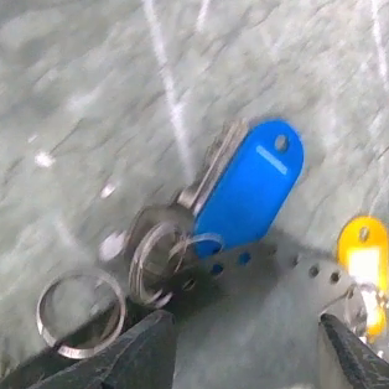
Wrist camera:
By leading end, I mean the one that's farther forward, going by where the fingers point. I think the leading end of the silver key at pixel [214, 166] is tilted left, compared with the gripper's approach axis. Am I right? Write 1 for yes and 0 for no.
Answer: 0
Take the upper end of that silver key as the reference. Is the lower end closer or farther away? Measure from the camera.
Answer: Closer
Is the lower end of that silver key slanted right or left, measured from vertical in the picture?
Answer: Left
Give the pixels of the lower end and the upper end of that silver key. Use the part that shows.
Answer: [187, 213] and [241, 118]
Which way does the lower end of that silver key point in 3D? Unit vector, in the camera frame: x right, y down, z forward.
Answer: [-0.49, 0.86, -0.09]
